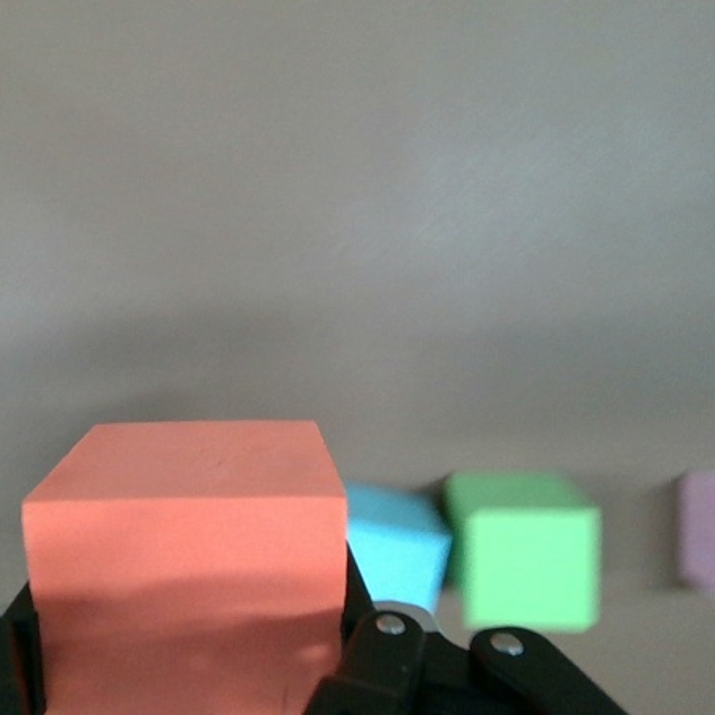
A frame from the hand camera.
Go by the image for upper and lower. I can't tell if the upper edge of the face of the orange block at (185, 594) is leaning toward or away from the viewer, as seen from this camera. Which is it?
toward
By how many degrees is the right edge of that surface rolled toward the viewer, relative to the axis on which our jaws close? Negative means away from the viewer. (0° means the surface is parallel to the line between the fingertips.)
2
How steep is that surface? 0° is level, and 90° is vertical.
3°
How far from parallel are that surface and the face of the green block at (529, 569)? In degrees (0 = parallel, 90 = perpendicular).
4°
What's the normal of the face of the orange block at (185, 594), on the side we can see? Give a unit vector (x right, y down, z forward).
(0.16, 0.14, -0.98)
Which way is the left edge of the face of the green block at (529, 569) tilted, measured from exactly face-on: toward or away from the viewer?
toward
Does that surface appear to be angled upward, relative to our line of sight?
nope
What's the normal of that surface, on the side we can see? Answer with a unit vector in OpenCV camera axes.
(0.09, 0.10, -0.99)
